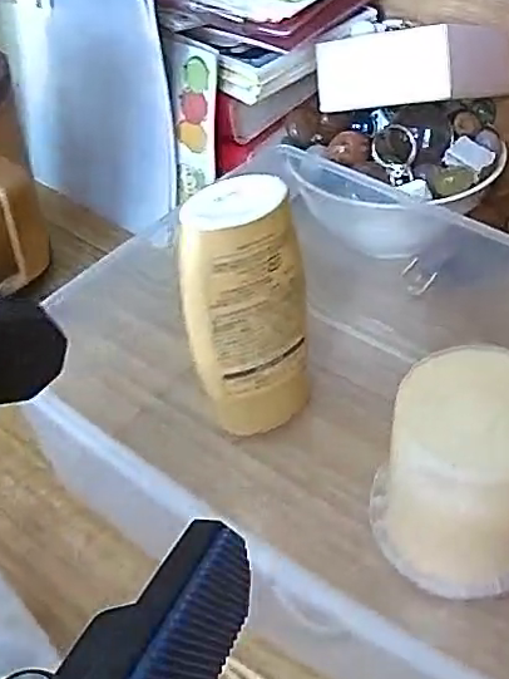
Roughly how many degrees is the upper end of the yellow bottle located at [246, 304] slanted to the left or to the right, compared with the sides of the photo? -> to the left by 5 degrees
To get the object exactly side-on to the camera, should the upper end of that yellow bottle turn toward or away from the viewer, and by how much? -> turn it away from the viewer by 39 degrees
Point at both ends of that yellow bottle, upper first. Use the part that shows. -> [237, 175] and [260, 433]
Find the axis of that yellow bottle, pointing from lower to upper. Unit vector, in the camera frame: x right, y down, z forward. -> (-0.07, -0.76, -0.65)
